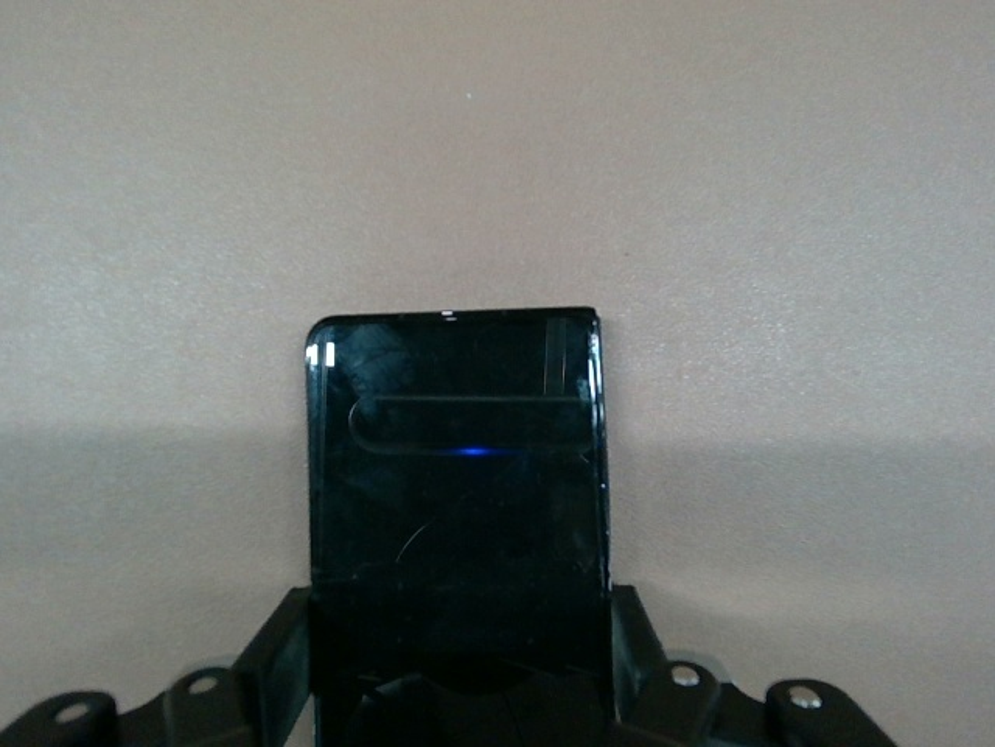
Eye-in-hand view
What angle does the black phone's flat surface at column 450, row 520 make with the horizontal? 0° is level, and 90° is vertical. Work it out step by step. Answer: Normal (right, down, forward): [0.02, -0.06, -1.00]
Up: [0.03, -0.05, -1.00]
Result: 1°
